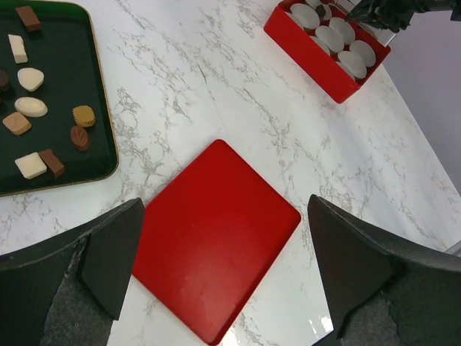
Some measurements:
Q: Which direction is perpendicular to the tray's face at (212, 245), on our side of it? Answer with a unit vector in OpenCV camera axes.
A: [0.35, -0.33, -0.88]
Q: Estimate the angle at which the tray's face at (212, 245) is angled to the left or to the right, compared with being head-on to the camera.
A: To the right by 17°.
